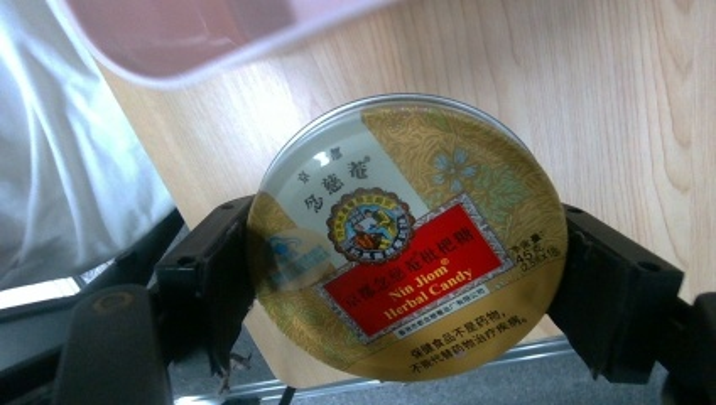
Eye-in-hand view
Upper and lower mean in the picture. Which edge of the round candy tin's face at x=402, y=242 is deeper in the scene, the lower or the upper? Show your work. Normal (right, down, forward): (-0.05, 0.35, -0.94)
Result: lower
